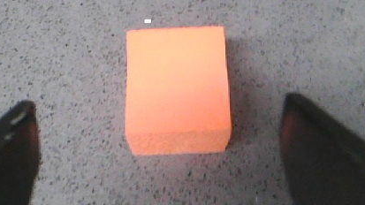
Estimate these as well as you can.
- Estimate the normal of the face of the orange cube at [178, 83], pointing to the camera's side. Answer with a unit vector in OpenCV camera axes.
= (0.02, -0.29, -0.96)
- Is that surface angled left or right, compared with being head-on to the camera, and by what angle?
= 0 degrees
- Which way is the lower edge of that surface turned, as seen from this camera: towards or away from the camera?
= towards the camera
